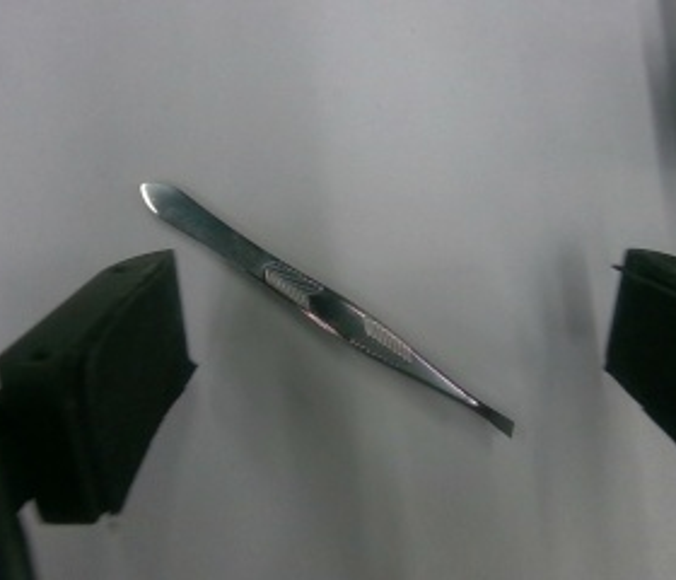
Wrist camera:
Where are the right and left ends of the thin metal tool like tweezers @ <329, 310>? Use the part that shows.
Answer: <513, 431> and <142, 185>
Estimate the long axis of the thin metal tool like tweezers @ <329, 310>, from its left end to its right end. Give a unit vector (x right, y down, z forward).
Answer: x=0.83, y=0.55, z=-0.02
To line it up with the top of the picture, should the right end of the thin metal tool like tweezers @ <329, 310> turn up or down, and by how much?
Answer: Turn it 34° up.
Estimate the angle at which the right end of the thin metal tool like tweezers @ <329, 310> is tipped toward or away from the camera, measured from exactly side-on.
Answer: 1° toward.
